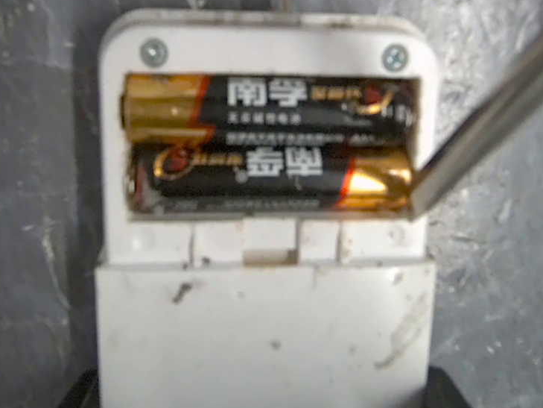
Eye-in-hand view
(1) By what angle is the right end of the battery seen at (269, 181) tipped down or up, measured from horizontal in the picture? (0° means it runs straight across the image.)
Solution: up by 1 deg
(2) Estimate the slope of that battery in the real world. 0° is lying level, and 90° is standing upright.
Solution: 0 deg
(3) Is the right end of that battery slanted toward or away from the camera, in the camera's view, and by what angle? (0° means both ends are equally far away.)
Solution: away from the camera by 7 deg
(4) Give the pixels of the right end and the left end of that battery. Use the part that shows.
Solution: (411, 178) and (129, 184)
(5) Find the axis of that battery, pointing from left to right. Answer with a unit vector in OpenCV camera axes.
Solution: [0.99, -0.03, 0.12]
